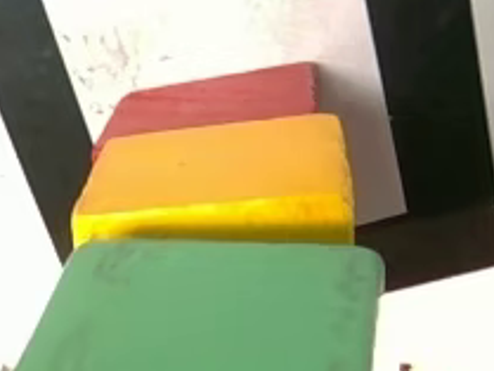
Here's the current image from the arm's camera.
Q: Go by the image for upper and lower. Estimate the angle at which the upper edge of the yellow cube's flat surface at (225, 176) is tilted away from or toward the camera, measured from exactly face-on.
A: Away from the camera by 67°
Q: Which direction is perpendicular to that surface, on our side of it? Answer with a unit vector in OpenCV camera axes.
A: x=-0.06, y=-0.92, z=-0.40
